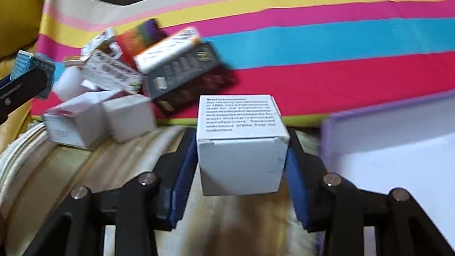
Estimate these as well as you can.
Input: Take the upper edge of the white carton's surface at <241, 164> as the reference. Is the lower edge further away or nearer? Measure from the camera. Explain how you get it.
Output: Normal (right, down, forward): [0.12, 0.57, -0.81]
Result: further away
